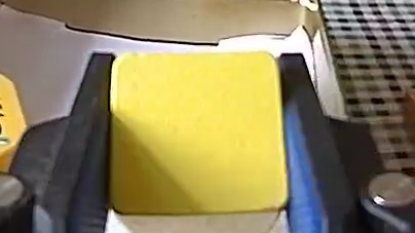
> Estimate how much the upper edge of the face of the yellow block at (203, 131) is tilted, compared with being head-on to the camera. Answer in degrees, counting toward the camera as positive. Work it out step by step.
Normal (right, down, forward): [0.00, -0.24, -0.97]
Result: -12
